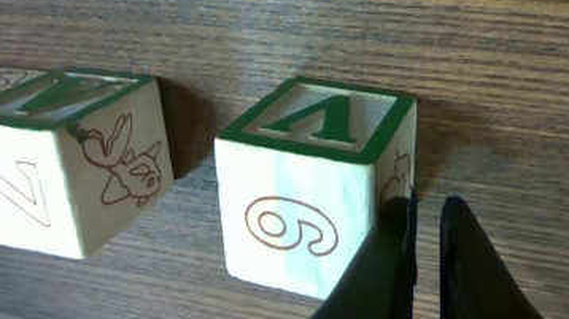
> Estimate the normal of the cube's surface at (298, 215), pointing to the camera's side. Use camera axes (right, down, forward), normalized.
[-0.46, 0.47, -0.76]
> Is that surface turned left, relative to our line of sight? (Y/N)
Y
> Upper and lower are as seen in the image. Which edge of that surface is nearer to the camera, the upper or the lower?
The upper edge
